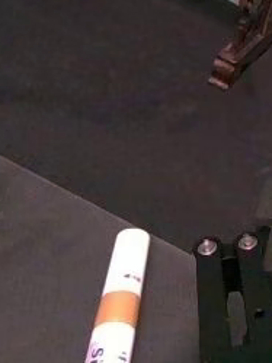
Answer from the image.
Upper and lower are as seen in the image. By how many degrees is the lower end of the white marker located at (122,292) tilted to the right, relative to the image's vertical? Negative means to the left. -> -11
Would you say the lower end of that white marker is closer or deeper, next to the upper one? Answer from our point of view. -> Closer
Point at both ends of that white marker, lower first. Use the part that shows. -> (109,362) and (134,229)
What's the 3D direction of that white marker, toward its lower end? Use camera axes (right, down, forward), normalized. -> [-0.09, 0.64, -0.76]
